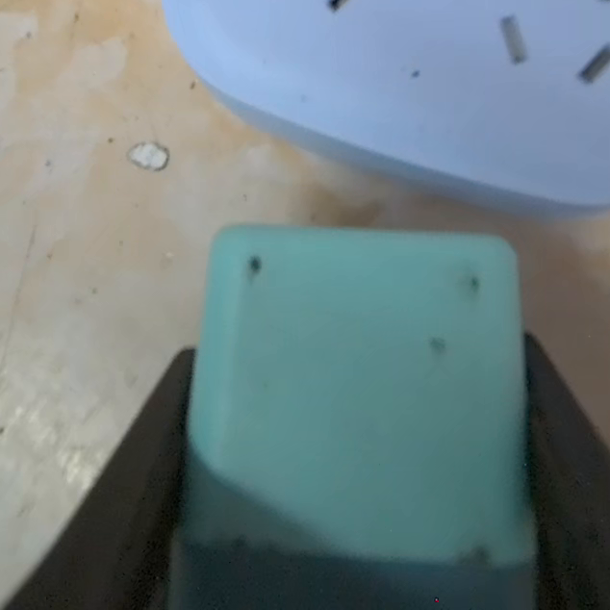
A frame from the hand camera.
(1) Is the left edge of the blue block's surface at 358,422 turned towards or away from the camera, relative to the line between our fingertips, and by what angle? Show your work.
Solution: Normal (right, down, forward): (-0.06, 0.02, -1.00)
Line between the fingertips: (1.00, 0.00, -0.05)
Result: 1° away from the camera
